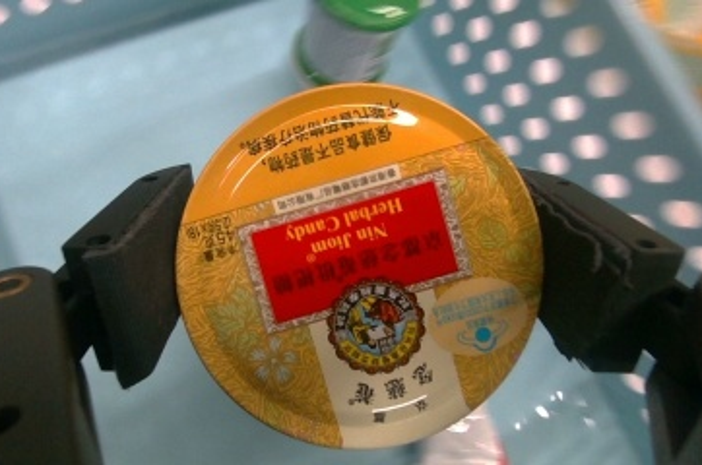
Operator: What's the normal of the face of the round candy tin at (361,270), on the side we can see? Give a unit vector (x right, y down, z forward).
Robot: (0.08, 0.01, -1.00)
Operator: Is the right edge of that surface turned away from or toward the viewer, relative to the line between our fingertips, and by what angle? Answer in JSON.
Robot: {"direction": "away", "degrees": 1}
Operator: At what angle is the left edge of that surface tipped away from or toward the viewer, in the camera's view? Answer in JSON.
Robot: {"direction": "toward", "degrees": 6}
